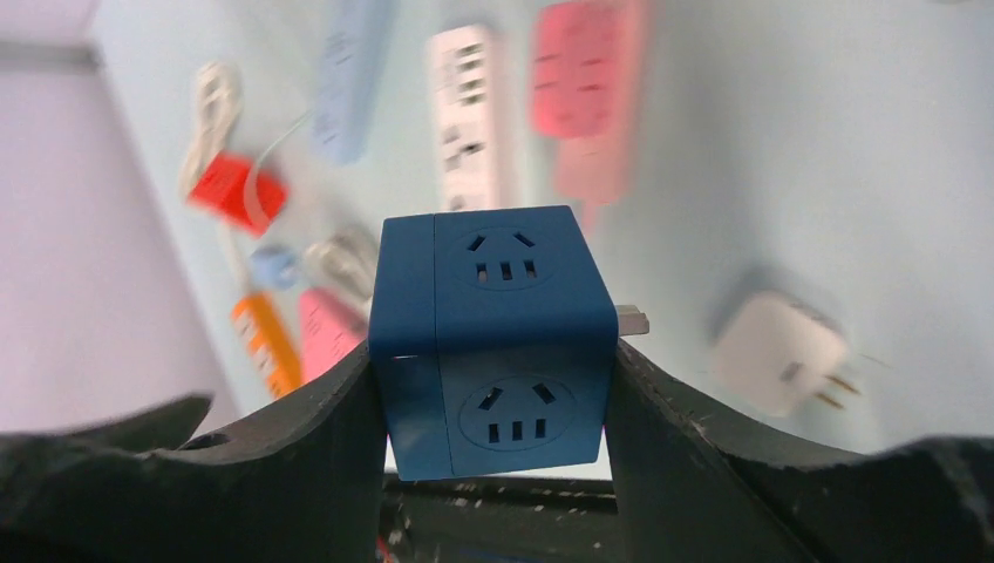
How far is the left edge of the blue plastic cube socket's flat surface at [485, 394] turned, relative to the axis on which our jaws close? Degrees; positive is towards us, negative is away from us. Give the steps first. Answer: Normal (right, down, forward): x=0.10, y=0.58, z=-0.81
Line between the fingertips: x=1.00, y=0.00, z=-0.01
Result: 6
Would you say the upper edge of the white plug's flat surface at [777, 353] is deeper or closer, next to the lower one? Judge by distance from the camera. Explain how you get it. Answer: Normal (right, down, forward): x=-0.59, y=0.27, z=-0.76
Result: closer
